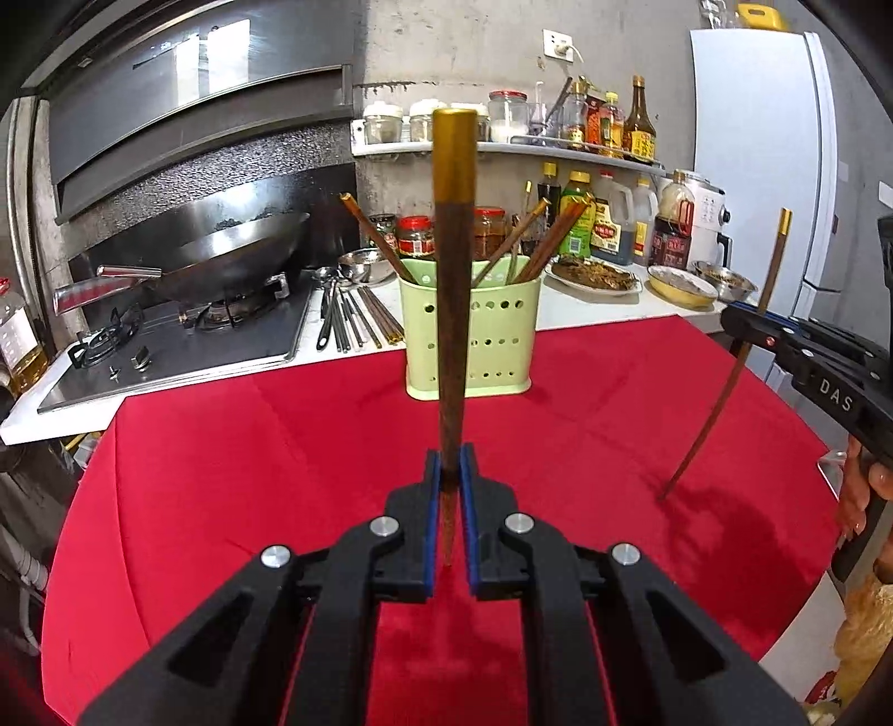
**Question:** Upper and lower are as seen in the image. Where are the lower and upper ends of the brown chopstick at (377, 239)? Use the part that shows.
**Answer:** (413, 285) and (341, 193)

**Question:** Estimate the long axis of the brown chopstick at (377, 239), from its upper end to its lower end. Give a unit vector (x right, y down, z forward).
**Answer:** x=0.37, y=0.41, z=0.84

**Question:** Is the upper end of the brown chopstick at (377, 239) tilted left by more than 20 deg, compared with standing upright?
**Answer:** yes

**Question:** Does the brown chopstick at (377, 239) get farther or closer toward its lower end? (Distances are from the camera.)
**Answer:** farther

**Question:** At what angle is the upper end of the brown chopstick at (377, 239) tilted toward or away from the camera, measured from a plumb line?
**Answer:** 25 deg toward

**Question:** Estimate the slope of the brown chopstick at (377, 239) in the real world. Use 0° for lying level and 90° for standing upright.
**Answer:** 54 deg

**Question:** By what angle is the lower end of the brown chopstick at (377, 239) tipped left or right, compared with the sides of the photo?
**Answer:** 38 deg right

